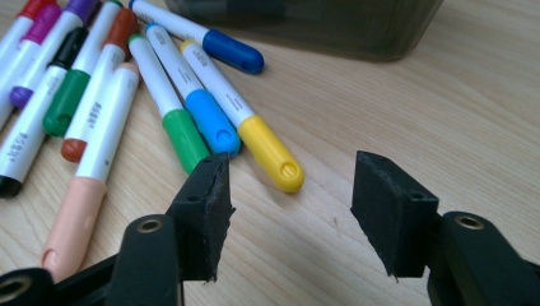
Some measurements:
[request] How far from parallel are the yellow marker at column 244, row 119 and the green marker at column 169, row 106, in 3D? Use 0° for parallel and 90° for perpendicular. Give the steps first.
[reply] Ends: upper column 184, row 42; lower column 298, row 189
Axis, lower to upper (right, down, forward): x=-0.55, y=-0.71, z=0.44
Other ends: upper column 133, row 35; lower column 200, row 167
Other axis, lower to upper: x=-0.50, y=-0.73, z=0.46
Result: 3 deg
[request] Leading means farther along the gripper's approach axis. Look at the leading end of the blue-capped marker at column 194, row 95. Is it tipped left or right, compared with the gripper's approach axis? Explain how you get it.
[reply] Ends: upper column 149, row 24; lower column 233, row 156
Axis, lower to upper (right, down, forward): x=-0.52, y=-0.72, z=0.45
Fingers: x=-0.01, y=-0.31, z=0.95
Result: Left
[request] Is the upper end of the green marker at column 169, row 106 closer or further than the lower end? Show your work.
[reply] Ends: upper column 133, row 35; lower column 200, row 167
Axis, lower to upper (right, down, forward): x=-0.50, y=-0.73, z=0.46
Result: Further
